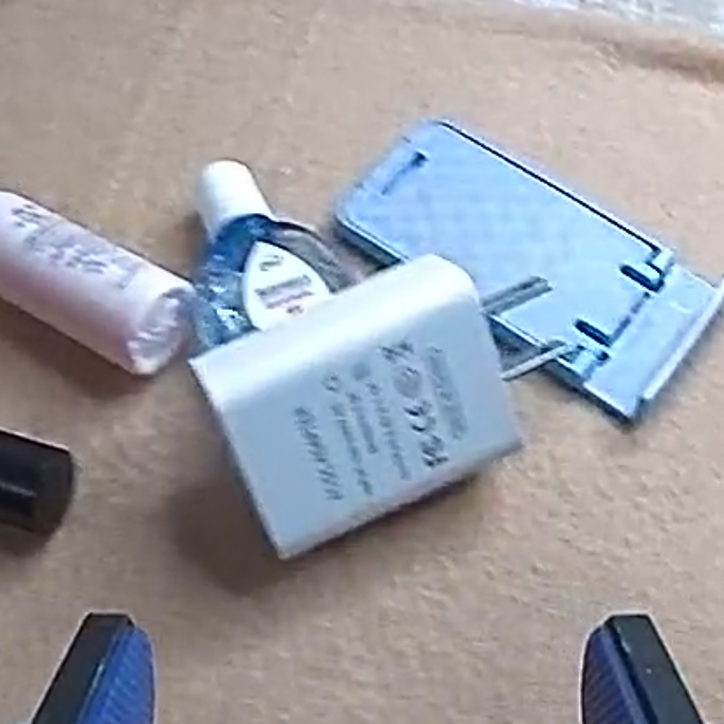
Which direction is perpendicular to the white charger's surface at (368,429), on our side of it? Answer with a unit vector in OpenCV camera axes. [0.29, 0.25, -0.92]
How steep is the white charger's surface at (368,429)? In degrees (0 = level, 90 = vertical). 49 deg
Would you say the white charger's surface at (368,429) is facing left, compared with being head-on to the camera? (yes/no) no
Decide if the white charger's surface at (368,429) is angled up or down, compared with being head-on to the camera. down
